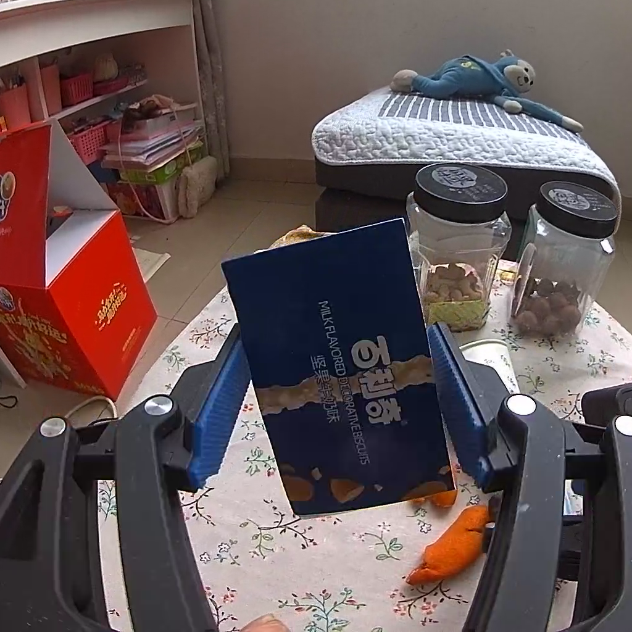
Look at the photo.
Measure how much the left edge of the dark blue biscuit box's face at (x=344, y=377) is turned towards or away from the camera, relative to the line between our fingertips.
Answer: away by 6°
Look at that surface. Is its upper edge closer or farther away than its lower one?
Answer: closer
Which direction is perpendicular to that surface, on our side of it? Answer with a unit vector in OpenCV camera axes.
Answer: [-0.15, 0.14, -0.98]
